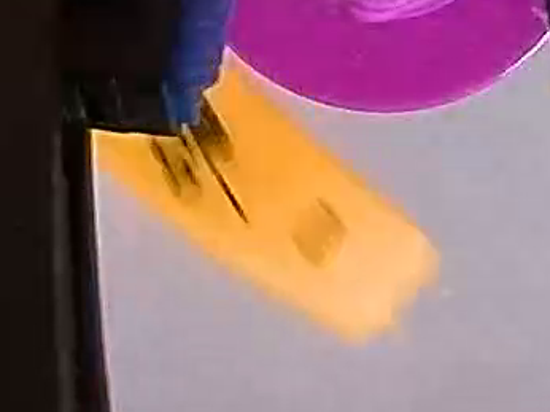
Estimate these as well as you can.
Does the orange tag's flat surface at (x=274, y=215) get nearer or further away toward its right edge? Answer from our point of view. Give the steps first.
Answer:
Normal (right, down, forward): x=0.15, y=0.17, z=-0.97
Result: Further away
